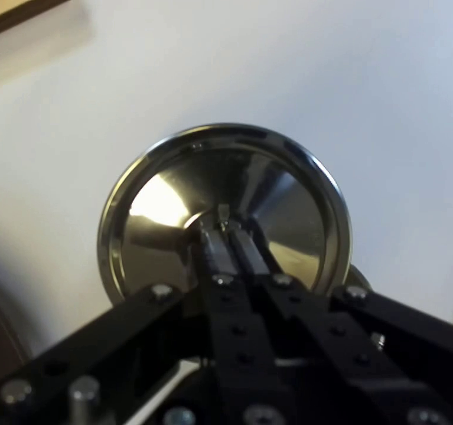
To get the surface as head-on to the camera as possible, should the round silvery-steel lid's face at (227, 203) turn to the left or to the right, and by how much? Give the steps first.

Normal (right, down, forward): (0.14, 0.17, -0.98)
Result: turn it left by 8°

